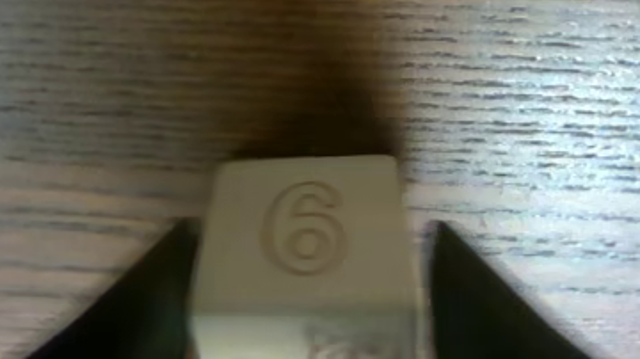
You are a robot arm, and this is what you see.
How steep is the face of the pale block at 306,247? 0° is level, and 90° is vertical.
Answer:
87 degrees
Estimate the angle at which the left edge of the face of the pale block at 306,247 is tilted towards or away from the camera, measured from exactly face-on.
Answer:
5 degrees away
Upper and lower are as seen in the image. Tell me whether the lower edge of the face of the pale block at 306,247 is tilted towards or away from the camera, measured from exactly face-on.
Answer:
towards
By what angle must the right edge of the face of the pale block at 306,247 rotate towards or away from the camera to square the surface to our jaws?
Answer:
turn it 4 degrees away from the camera
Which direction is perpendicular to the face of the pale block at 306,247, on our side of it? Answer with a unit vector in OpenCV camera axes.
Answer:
(-0.06, -0.70, -0.71)
